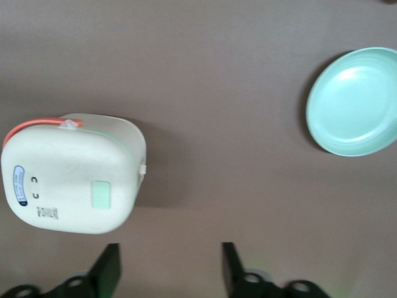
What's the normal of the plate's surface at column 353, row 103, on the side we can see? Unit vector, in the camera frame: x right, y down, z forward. x=0.03, y=0.30, z=-0.95
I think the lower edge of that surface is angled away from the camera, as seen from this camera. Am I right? Yes
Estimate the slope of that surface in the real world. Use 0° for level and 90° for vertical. 1 deg
